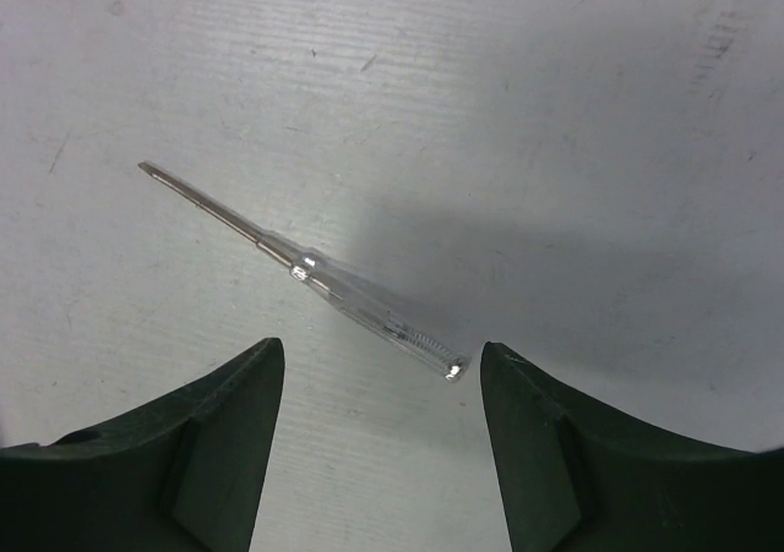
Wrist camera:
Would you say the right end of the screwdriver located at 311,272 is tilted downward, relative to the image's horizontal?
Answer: Yes
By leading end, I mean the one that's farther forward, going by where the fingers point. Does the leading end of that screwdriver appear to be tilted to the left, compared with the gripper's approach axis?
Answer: Yes
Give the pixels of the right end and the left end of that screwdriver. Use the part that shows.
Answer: 463,374 and 143,158
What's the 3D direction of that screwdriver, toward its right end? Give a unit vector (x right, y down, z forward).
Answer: x=0.83, y=0.56, z=0.05
